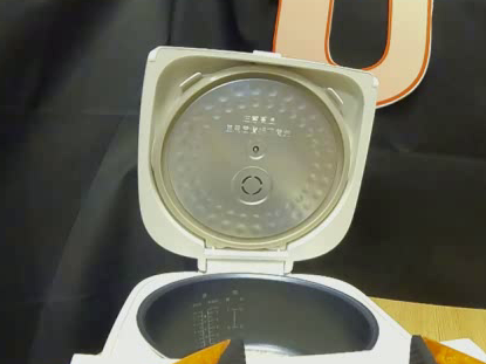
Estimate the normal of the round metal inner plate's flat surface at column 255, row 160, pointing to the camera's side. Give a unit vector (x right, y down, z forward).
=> [0.11, 0.32, -0.94]
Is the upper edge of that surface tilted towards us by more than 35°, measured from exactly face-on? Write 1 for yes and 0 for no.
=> 0
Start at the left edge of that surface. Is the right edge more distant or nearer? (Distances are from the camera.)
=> more distant
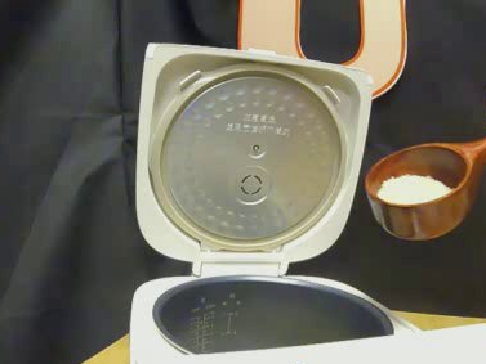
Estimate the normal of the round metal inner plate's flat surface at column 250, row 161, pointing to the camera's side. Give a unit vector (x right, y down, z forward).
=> [0.27, 0.29, -0.92]
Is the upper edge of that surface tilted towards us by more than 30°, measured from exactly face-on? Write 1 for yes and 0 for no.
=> 0
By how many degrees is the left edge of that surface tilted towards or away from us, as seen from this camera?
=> 17° towards us
